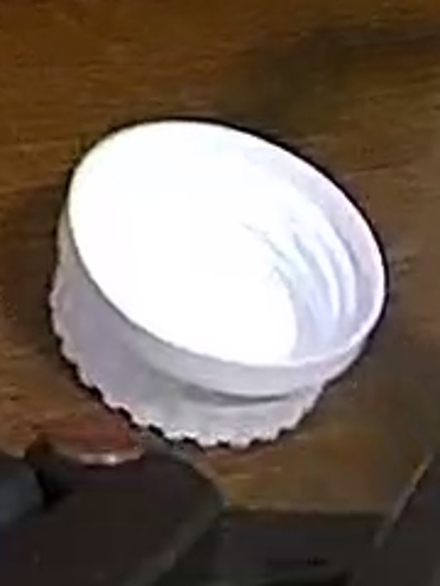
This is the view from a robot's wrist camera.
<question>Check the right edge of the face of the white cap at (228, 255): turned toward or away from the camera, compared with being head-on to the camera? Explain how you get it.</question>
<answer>Normal (right, down, forward): [0.35, -0.60, -0.72]
Result: away</answer>
